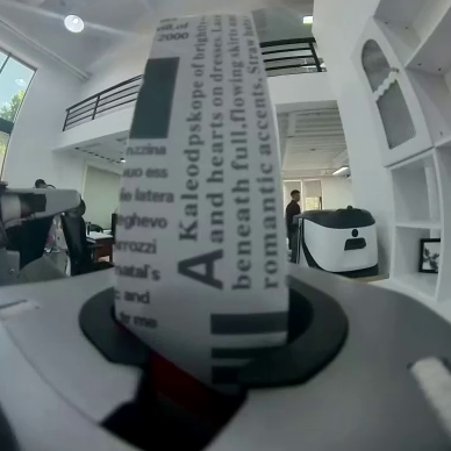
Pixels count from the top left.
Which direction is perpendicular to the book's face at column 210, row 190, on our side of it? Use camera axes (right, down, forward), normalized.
x=0.06, y=0.04, z=-1.00

